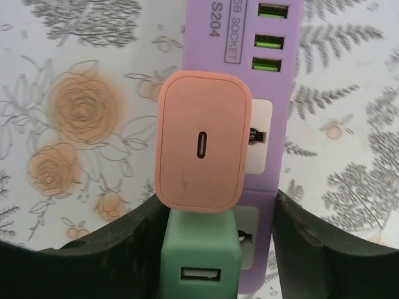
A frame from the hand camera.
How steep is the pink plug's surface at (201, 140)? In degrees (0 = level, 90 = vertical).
1°
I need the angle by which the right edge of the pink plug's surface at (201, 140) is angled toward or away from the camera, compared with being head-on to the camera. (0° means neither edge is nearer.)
2° toward the camera
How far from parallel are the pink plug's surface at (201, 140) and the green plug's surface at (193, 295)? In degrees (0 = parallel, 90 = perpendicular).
4°
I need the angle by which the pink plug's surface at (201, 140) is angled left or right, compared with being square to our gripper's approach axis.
4° right
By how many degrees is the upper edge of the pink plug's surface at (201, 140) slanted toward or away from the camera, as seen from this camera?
7° toward the camera
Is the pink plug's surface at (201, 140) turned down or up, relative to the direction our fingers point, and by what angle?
39° up
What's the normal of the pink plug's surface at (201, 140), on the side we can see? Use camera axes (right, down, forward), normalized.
x=-0.04, y=0.16, z=-0.99
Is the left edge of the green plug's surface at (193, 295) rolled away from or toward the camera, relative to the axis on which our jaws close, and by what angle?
2° toward the camera
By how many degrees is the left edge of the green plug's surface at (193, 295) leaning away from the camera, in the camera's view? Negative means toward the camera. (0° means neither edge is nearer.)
4
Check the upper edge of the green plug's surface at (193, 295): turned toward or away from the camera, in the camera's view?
Toward the camera
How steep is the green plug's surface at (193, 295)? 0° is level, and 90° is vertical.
4°
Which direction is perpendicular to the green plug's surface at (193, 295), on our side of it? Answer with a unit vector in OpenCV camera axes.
x=-0.05, y=0.09, z=-0.99
